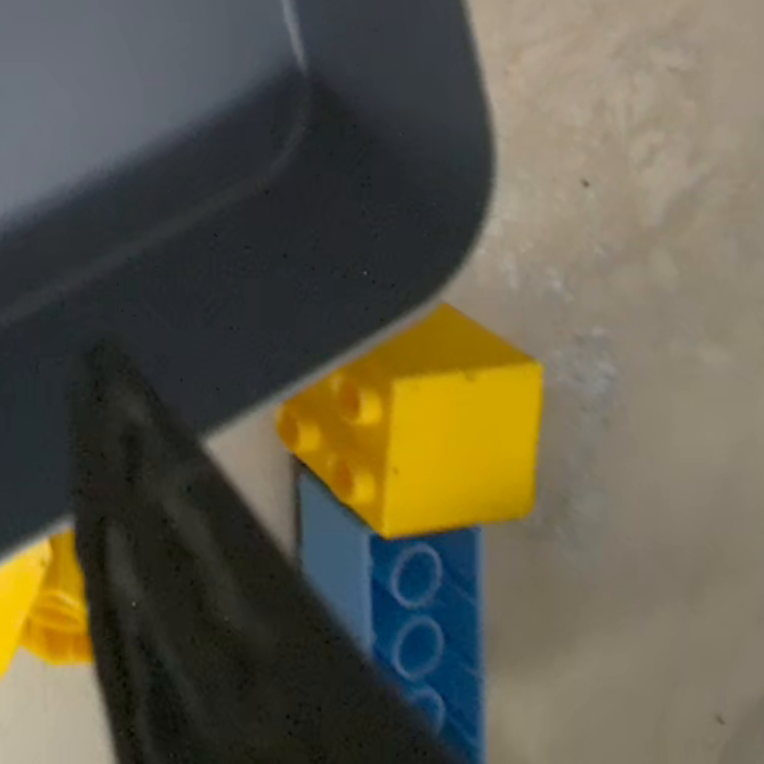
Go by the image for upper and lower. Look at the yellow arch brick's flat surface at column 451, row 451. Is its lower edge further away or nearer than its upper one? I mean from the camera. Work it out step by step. Normal (right, down, forward): (0.64, 0.44, -0.62)
Result: further away
